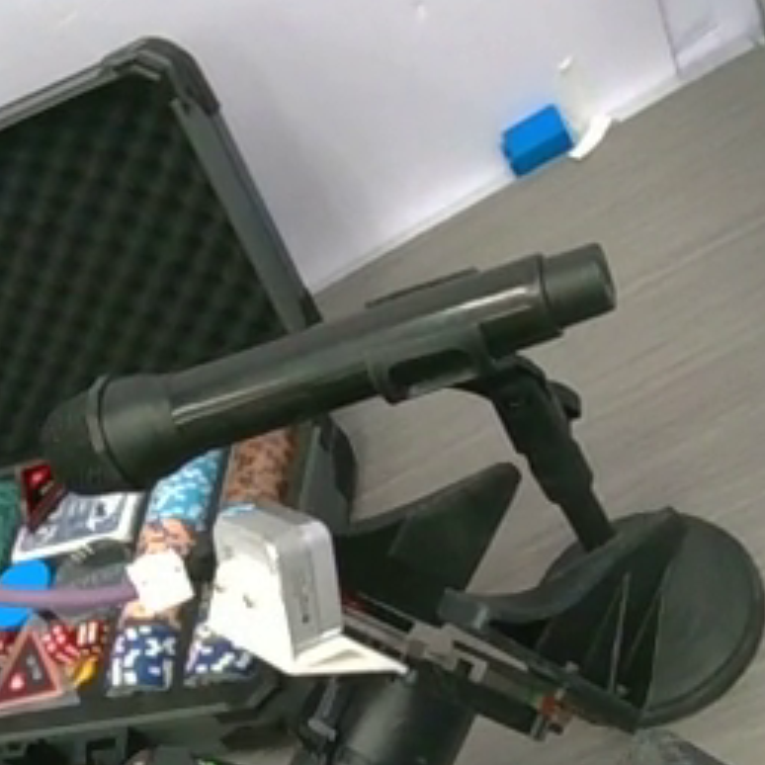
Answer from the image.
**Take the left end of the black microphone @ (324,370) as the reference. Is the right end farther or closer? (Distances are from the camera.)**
closer

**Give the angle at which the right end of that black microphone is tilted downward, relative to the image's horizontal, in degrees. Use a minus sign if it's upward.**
-17

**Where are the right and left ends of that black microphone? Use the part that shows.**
(612,280) and (45,459)

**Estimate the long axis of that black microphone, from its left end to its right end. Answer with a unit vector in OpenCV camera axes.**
(0.92, -0.27, -0.28)

